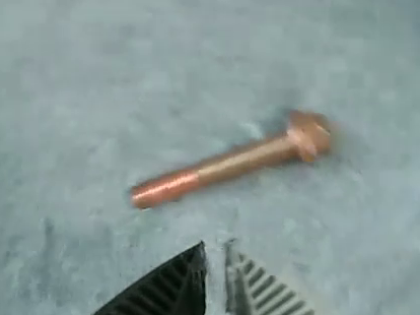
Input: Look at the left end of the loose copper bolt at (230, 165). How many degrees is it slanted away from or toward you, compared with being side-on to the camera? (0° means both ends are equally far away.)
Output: away by 16 degrees
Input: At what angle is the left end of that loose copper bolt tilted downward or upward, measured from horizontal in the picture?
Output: down by 20 degrees
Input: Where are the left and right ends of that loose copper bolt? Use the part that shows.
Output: (130, 200) and (331, 129)
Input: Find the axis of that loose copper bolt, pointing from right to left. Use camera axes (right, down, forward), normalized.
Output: (-0.90, 0.33, 0.29)
